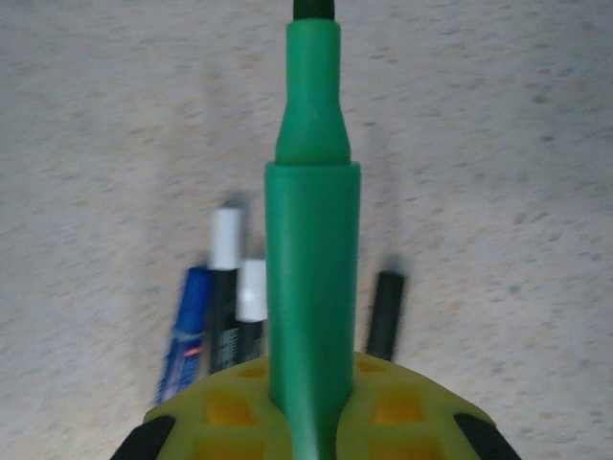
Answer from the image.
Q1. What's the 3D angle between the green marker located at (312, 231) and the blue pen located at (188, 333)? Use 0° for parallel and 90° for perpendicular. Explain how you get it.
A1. Ends: upper (313, 0); lower (311, 459)
Axis, lower to upper (right, down, forward): [0.00, -0.99, -0.13]
Other ends: upper (203, 268); lower (171, 405)
Other axis, lower to upper: [0.25, -0.97, -0.05]
Result: 15°

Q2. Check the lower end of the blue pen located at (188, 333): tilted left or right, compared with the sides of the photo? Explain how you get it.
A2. Ends: lower (171, 405); upper (203, 268)
Result: left

